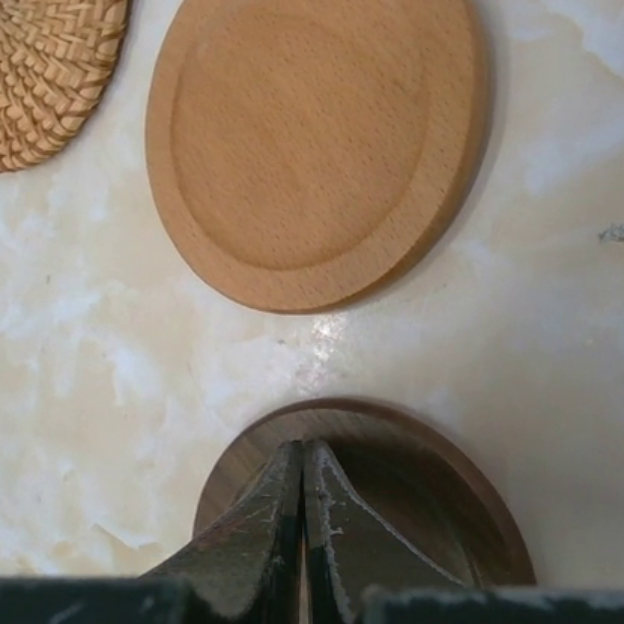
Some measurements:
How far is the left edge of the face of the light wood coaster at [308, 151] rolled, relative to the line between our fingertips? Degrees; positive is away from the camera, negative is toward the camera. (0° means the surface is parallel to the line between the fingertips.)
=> 31
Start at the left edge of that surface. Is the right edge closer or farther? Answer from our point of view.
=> closer
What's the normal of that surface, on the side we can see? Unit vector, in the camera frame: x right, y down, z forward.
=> (-0.52, 0.01, -0.86)
